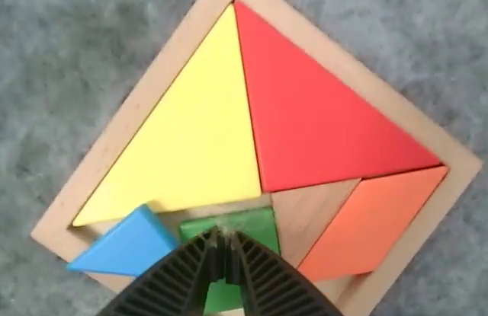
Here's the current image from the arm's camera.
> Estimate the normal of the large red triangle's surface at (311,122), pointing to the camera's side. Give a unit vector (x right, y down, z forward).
(0.08, 0.00, -1.00)
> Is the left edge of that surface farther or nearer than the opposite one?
nearer
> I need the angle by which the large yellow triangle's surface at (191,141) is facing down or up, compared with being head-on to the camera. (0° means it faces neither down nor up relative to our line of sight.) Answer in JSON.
{"direction": "up", "degrees": 3}
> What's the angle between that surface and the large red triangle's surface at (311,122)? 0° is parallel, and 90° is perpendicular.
4 degrees
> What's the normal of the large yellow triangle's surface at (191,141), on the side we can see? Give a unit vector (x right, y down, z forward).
(0.01, 0.00, -1.00)
